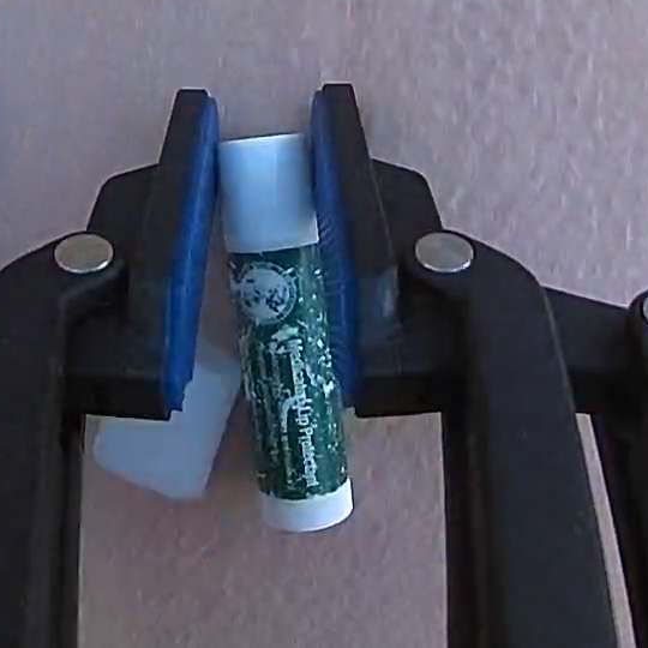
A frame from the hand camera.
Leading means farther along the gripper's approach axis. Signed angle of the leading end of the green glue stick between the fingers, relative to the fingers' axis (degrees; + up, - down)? 55
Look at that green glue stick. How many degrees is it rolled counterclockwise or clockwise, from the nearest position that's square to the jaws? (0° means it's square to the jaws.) 8° counterclockwise
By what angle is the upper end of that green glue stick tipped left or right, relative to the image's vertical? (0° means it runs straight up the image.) 7° left
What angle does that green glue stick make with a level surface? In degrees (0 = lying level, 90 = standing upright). 1°
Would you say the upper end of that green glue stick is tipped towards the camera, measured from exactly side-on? yes
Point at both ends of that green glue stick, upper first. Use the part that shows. x=261, y=137 and x=309, y=531
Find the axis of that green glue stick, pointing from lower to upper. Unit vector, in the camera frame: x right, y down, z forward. x=-0.12, y=-0.97, z=-0.20
